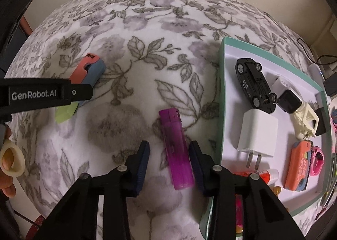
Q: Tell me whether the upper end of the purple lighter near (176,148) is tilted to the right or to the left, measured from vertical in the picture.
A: left
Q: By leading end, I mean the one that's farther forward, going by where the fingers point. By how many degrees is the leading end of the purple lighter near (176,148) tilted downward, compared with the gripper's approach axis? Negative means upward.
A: -59
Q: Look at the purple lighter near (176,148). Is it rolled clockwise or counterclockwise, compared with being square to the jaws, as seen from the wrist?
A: CCW
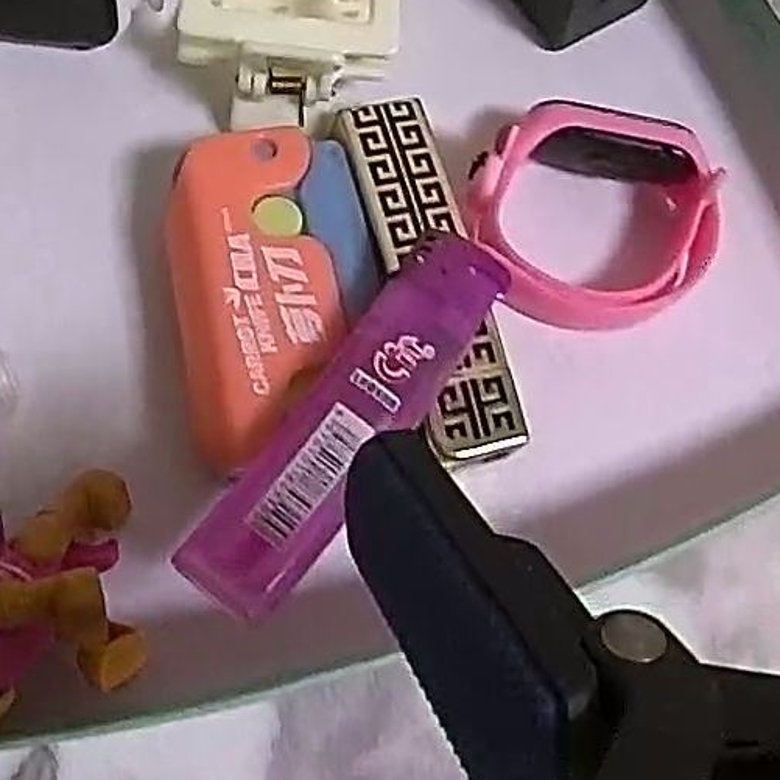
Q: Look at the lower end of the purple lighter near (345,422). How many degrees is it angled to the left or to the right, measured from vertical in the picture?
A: 37 deg left
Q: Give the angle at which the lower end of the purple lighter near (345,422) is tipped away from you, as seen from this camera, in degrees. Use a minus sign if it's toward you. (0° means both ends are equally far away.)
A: -20
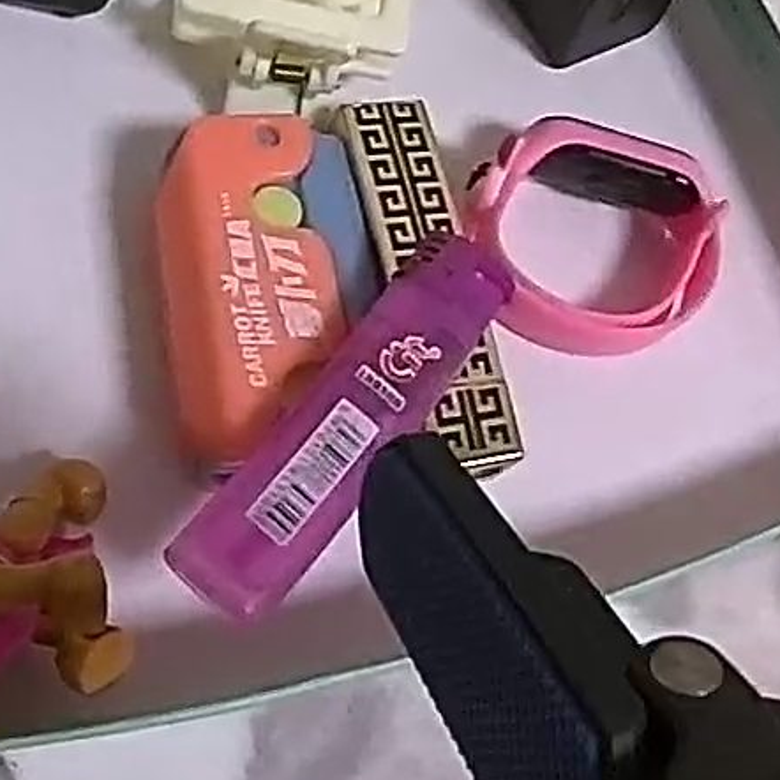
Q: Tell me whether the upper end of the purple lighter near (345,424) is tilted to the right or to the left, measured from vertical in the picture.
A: right
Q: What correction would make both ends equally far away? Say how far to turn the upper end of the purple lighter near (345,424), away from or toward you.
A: turn it 27 deg toward me
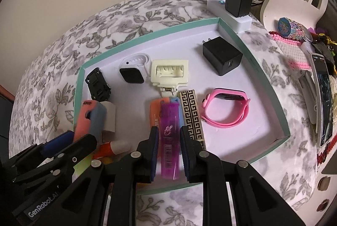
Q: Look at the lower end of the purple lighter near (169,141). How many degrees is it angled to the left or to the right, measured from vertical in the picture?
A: 1 deg right
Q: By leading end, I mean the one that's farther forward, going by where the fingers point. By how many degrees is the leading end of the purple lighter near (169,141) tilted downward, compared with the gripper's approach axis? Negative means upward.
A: -62
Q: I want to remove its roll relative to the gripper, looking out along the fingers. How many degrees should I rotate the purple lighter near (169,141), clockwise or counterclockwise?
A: turn it 1 deg CW
